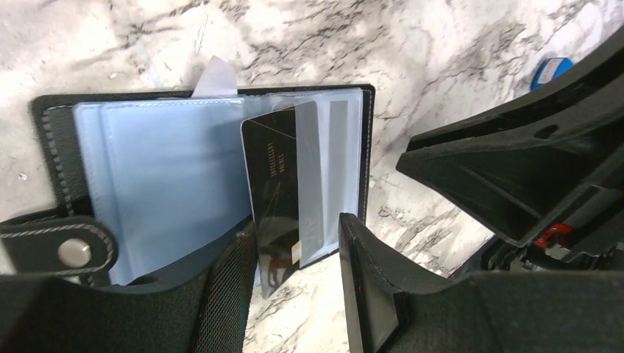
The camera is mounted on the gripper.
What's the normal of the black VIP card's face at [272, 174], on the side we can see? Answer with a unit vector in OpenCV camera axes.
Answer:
[0.82, 0.18, -0.54]
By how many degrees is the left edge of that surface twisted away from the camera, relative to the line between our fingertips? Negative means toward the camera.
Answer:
-55
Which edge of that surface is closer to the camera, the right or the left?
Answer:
the left edge
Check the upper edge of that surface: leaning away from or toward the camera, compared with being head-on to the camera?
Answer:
toward the camera
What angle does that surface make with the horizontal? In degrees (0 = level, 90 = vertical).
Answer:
22°
